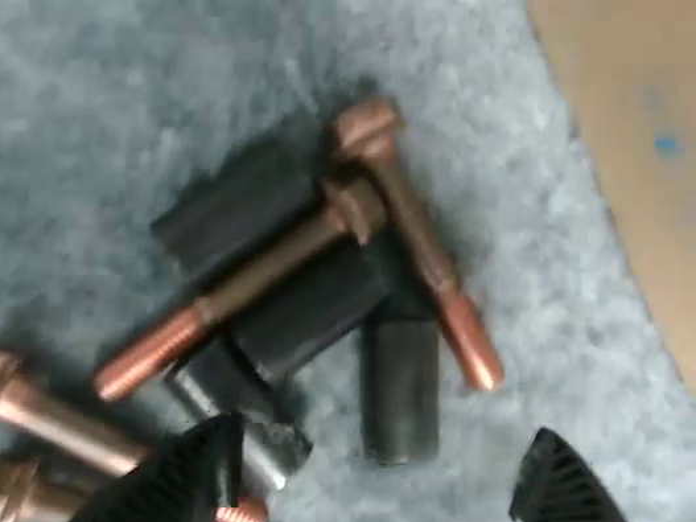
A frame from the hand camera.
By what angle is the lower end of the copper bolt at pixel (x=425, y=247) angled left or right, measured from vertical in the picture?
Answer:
right by 26°
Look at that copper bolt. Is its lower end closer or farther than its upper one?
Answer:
farther
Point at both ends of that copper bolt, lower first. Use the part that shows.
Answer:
(x=494, y=388) and (x=356, y=105)
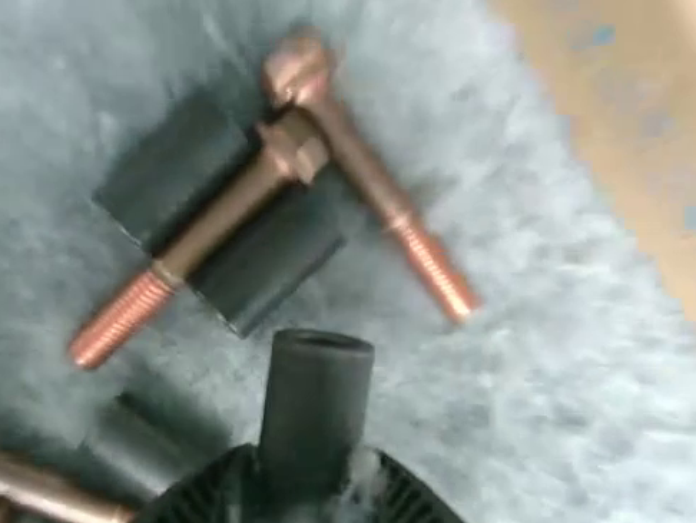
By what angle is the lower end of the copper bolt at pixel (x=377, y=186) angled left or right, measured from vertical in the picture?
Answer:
right by 35°
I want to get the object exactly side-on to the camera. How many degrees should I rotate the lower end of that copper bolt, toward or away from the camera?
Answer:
turn it toward the camera by 7°
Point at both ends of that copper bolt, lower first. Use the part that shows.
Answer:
(x=467, y=317) and (x=279, y=43)
